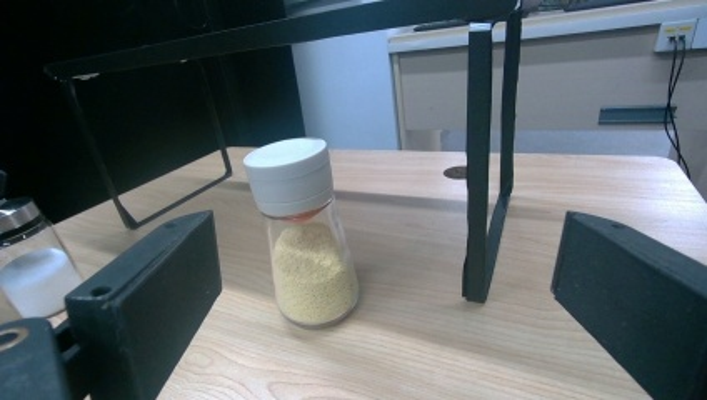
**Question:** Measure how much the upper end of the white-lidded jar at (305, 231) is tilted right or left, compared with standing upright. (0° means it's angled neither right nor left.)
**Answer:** 0°

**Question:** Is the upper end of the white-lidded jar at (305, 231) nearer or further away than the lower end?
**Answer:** nearer

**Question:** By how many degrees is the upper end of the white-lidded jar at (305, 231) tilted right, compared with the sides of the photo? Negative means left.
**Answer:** -11

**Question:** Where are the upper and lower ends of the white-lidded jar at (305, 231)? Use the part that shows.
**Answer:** (288, 139) and (323, 325)

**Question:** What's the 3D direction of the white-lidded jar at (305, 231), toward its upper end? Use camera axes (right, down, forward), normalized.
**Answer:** (-0.09, -0.87, -0.48)

